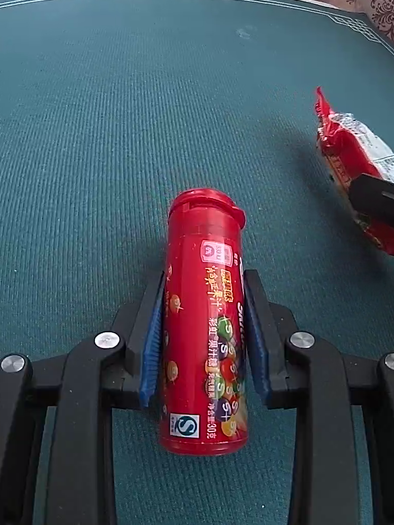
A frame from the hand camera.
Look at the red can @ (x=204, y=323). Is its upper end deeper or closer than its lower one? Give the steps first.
Ends: upper (x=205, y=188); lower (x=203, y=455)
Axis, lower to upper (right, down, forward): (0.02, -0.91, 0.41)
Result: Deeper
